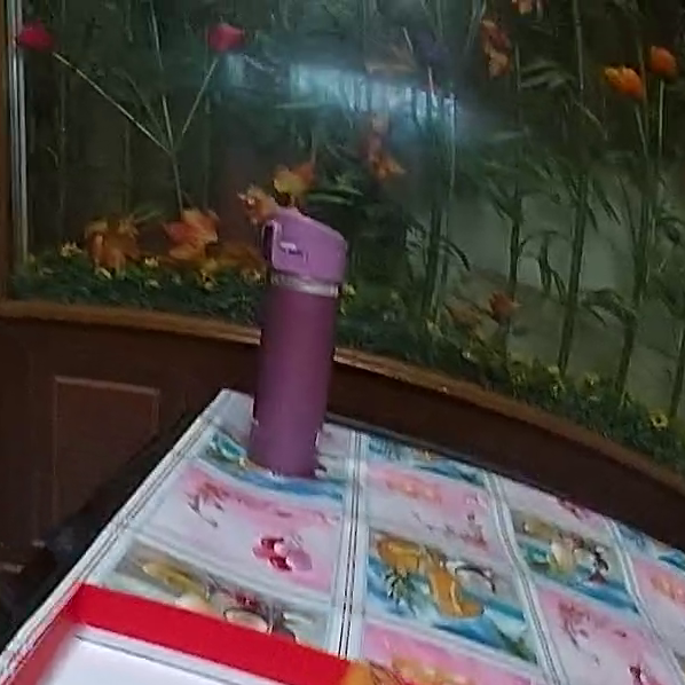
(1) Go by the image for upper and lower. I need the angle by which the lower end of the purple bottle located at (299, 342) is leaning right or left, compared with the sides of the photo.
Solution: 5° left
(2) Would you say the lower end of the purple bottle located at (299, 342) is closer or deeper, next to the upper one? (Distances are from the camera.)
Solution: Deeper
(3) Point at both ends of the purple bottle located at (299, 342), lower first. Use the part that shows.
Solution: (284, 475) and (306, 210)
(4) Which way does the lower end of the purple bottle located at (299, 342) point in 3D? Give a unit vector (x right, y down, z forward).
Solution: (-0.16, 0.98, 0.15)
